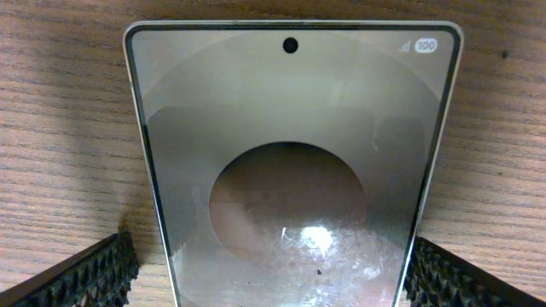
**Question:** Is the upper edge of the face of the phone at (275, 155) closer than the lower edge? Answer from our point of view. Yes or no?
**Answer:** Yes

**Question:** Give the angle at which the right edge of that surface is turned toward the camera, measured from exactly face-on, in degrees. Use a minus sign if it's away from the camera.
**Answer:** 0

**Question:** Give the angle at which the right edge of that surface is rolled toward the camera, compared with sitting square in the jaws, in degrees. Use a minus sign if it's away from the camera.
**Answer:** 0

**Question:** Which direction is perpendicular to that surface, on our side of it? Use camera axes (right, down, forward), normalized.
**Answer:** x=-0.01, y=0.38, z=-0.92

